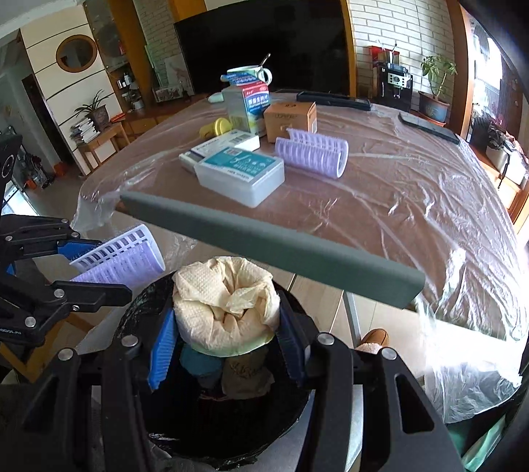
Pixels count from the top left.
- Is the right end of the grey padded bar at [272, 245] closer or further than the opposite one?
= closer
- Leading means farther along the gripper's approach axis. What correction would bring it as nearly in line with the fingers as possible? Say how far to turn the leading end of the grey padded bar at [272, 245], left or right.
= turn it right by 58°
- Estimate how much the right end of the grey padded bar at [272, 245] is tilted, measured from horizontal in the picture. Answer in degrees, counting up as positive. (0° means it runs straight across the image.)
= -17
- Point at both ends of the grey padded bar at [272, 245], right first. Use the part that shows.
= [421, 294] and [120, 200]
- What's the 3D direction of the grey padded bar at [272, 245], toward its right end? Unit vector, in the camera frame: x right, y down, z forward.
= (0.91, 0.27, -0.33)
